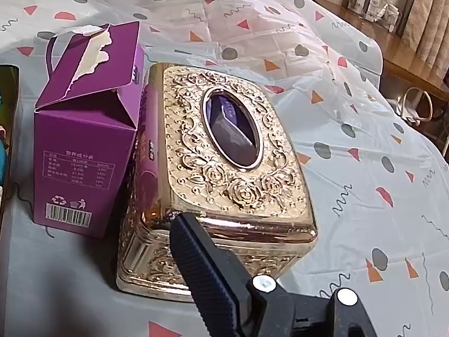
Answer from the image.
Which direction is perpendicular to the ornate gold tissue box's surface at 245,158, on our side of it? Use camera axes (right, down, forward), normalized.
(0.37, -0.66, -0.65)
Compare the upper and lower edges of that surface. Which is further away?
upper
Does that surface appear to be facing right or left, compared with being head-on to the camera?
right
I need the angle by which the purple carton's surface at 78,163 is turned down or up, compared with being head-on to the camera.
down by 46°
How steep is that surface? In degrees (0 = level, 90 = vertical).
90°
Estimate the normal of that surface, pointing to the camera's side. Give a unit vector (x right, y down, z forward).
(0.16, 0.72, -0.68)
